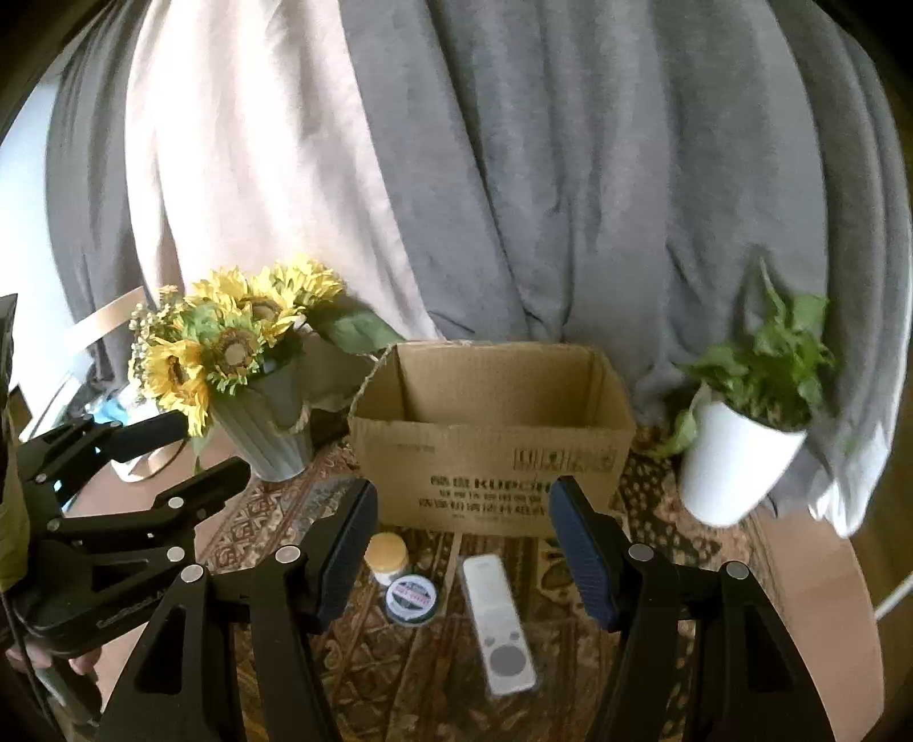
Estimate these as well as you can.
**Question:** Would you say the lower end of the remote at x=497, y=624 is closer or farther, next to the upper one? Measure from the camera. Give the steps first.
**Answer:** Ends: lower x=518, y=692; upper x=476, y=555
Axis, upper to lower (right, down, forward): x=0.19, y=0.48, z=-0.85
Result: Closer

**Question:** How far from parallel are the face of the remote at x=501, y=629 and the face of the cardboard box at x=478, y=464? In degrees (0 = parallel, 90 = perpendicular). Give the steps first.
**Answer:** Normal (right, down, forward): x=-0.10, y=-0.85, z=-0.51
Other normal: x=-0.15, y=0.51, z=-0.85
Result: 89 degrees

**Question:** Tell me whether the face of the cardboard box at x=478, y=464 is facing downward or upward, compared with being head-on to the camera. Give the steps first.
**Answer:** Normal (right, down, forward): x=-0.15, y=0.51, z=-0.85
Result: Downward

